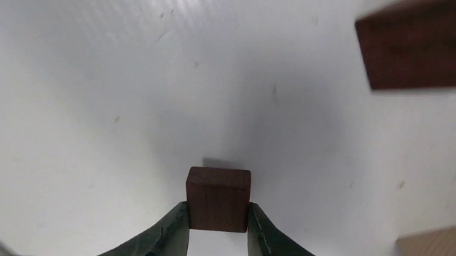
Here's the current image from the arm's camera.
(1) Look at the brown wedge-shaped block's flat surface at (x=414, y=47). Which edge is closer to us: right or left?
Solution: The right edge.
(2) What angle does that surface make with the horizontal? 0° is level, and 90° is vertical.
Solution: 47°.
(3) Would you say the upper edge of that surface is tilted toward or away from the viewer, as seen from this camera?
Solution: Toward the viewer.
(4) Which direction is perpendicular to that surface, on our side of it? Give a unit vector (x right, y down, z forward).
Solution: [-0.75, 0.55, -0.37]
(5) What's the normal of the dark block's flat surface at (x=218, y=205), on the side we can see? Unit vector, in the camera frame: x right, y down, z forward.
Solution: [-0.12, 0.42, -0.90]
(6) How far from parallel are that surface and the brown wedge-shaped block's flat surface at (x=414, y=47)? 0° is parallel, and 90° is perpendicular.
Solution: 49°.
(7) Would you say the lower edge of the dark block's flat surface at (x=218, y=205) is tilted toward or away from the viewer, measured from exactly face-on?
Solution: Away from the viewer.
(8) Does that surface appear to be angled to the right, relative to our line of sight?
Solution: No.
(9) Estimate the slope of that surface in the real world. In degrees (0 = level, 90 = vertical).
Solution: 3°.
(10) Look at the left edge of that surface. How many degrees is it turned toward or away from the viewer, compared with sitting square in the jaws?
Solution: Away from the viewer by 6°.
